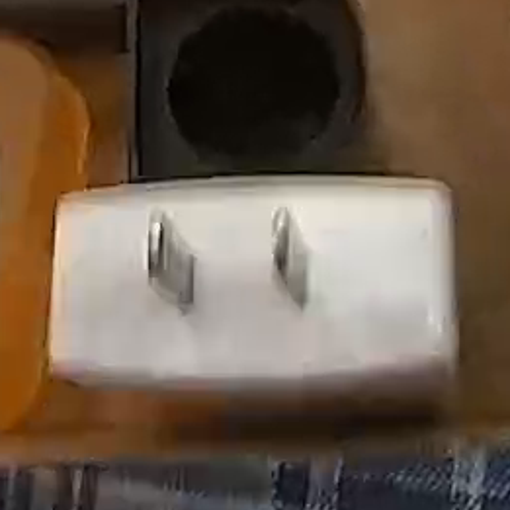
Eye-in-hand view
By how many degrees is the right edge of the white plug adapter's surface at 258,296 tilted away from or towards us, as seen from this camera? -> 9 degrees towards us.
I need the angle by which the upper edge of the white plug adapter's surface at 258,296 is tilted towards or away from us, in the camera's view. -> 8 degrees away from us.
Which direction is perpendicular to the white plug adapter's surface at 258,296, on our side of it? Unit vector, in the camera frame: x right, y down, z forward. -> (-0.16, -0.17, -0.97)
